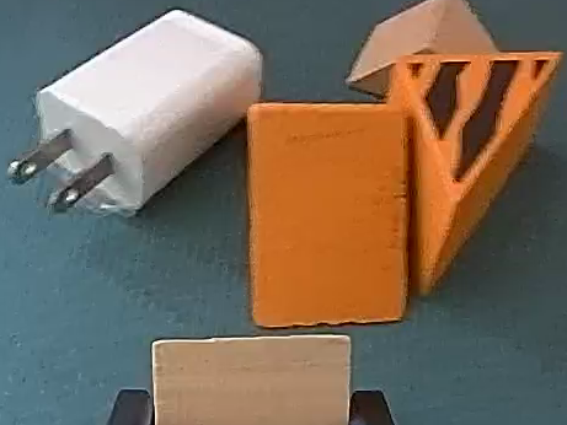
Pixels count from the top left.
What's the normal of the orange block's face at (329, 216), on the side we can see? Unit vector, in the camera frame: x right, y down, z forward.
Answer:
x=0.02, y=0.10, z=-0.99
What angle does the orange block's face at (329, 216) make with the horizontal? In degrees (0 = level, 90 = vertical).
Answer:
46 degrees.
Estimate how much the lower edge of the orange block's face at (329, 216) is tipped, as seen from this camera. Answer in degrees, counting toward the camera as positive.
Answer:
-6
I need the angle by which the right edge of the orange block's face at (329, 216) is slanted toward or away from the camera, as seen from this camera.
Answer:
Away by 5 degrees.
